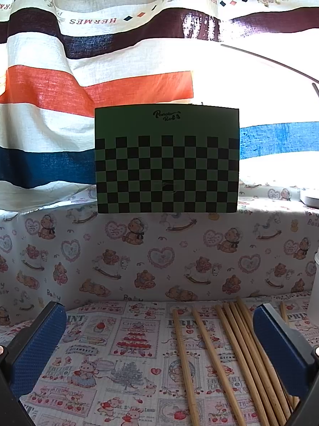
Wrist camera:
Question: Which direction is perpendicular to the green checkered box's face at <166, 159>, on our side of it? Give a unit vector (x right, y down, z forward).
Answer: [0.00, 0.24, -0.97]

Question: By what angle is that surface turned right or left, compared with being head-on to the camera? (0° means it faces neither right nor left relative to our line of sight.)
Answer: 2 deg right

